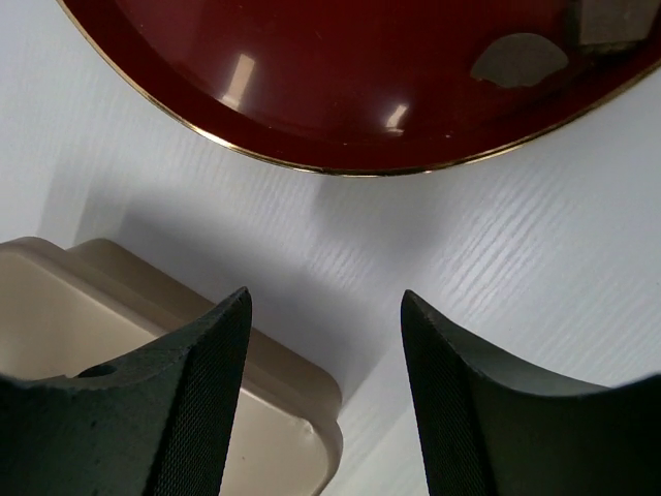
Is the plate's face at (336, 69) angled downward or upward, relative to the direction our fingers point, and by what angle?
31 deg upward
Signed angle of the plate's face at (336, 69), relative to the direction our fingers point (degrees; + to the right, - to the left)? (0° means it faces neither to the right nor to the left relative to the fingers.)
-14
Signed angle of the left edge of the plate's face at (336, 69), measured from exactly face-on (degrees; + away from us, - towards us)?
12
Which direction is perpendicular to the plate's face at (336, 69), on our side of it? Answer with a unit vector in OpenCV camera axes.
[-0.21, 0.31, -0.93]
